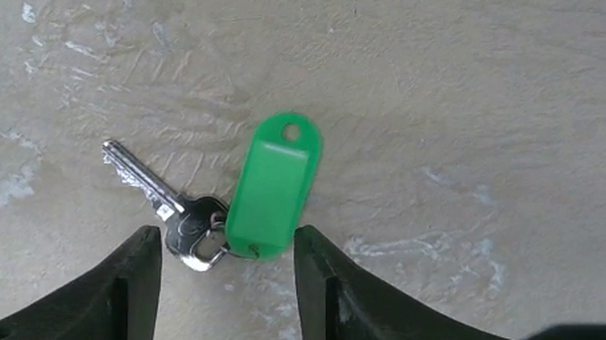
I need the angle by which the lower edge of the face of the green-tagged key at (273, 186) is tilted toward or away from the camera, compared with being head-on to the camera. 11 degrees away from the camera
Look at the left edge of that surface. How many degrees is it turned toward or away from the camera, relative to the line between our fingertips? 0 degrees
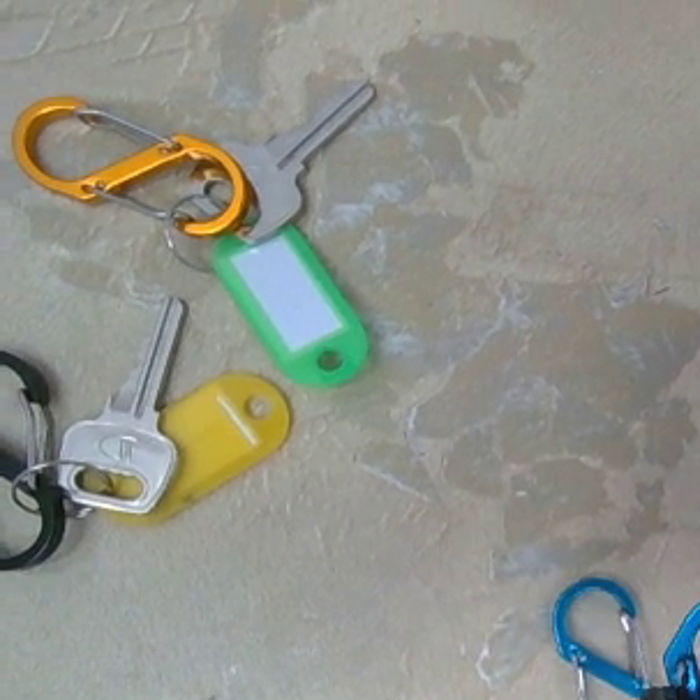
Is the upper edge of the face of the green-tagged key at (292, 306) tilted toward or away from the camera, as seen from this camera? away from the camera
